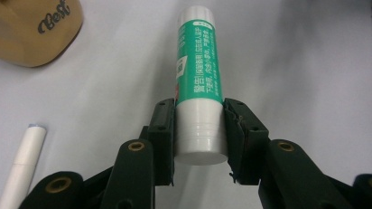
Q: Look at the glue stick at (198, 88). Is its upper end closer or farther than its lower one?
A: Farther
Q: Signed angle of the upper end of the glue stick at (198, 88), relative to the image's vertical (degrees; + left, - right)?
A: 2
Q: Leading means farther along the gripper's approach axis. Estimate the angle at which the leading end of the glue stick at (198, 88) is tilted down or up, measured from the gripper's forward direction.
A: 45° up
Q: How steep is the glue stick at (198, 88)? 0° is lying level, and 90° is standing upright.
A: 6°
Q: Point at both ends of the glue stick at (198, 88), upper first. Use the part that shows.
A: (195, 6) and (201, 165)
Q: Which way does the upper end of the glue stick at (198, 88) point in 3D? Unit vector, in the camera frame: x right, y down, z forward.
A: x=0.00, y=-0.88, z=0.48
